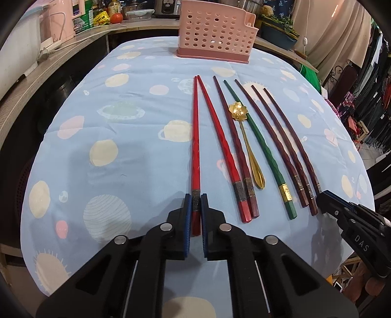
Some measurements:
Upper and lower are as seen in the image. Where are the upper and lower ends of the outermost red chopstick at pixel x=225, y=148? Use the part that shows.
x=197, y=75 and x=247, y=222

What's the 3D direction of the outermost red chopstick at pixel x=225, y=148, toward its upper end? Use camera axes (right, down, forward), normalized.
x=-0.18, y=-0.85, z=0.49

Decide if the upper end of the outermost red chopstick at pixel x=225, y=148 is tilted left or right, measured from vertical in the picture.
left

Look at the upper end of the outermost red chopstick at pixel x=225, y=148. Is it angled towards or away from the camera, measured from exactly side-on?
away

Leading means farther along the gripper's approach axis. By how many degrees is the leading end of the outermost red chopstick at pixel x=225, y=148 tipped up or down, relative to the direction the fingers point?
up by 44 deg

